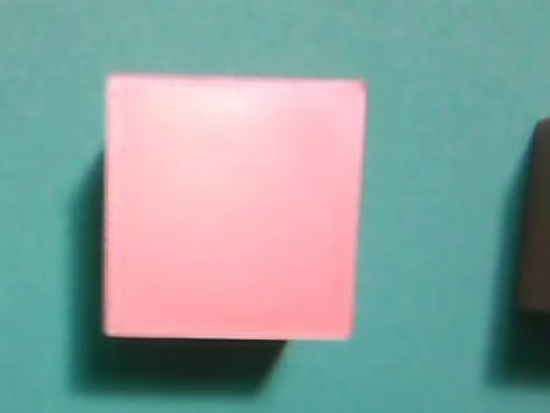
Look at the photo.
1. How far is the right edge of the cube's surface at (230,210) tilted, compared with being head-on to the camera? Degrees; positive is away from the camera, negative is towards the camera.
5
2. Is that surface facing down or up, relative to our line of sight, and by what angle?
3° up
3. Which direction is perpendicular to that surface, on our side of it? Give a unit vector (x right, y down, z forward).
(0.15, -0.06, -0.99)
